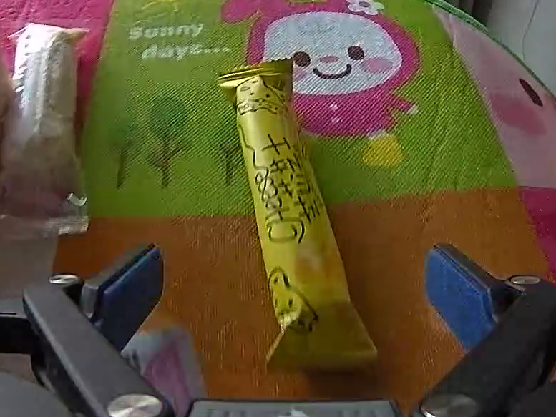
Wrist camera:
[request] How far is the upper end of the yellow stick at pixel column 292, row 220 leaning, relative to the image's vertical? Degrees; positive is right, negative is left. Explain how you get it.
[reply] Ends: upper column 255, row 64; lower column 331, row 376
Result: -14
